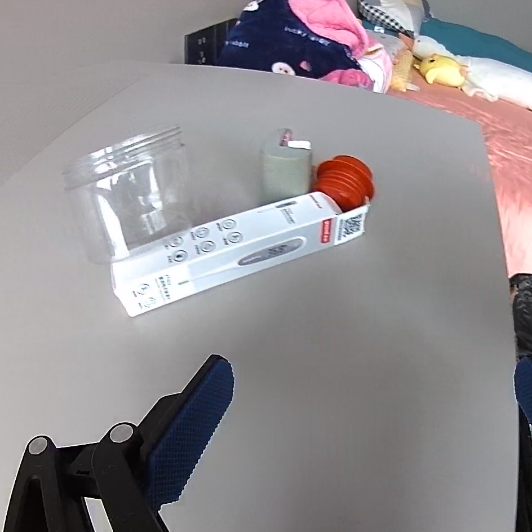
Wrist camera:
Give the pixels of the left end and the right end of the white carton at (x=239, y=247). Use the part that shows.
(x=115, y=295) and (x=368, y=205)
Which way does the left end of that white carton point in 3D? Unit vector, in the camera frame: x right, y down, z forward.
(-0.91, 0.33, -0.23)
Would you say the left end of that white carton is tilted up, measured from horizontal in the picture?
No.
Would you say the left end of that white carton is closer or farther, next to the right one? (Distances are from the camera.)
Closer.
